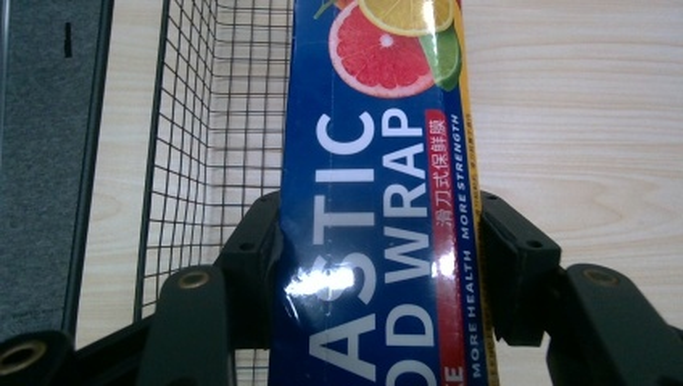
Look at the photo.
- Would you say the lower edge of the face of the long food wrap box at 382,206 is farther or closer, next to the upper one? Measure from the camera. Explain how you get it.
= Normal (right, down, forward): [-0.06, -0.29, -0.95]
Result: closer
